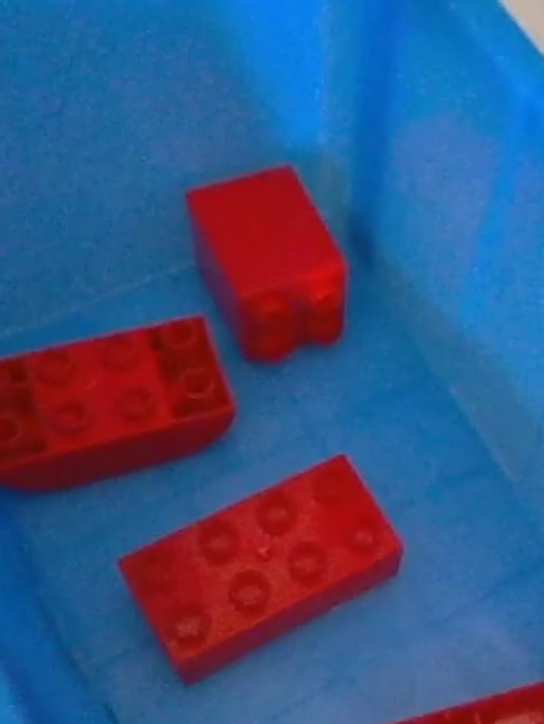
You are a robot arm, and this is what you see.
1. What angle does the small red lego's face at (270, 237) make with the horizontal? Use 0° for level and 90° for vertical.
3 degrees
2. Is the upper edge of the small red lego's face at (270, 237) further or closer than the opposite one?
further
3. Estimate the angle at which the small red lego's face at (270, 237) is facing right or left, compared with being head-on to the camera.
2 degrees left
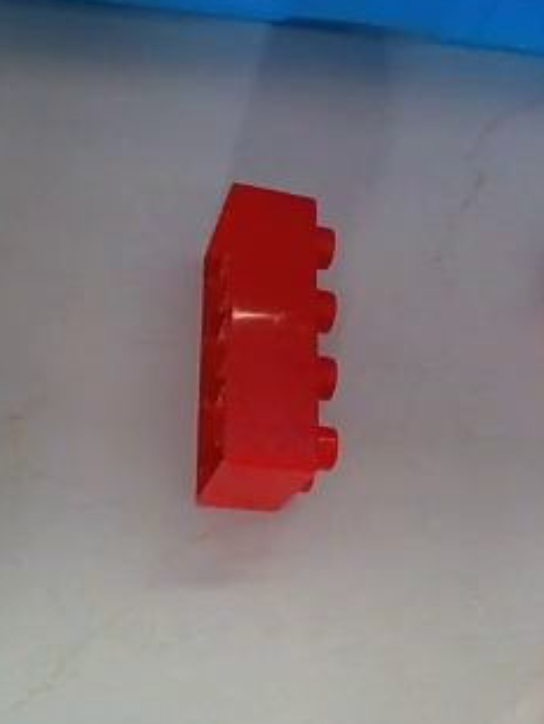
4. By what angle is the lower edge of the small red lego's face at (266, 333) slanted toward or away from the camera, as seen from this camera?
27 degrees toward
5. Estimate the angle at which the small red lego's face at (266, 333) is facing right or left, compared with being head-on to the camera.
14 degrees right
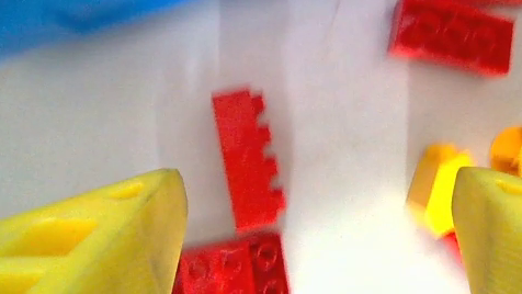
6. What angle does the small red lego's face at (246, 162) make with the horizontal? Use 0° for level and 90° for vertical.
1 degree
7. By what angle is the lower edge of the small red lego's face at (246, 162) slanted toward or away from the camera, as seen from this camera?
3 degrees away
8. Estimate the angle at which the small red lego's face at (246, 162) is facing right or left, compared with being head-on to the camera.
4 degrees left
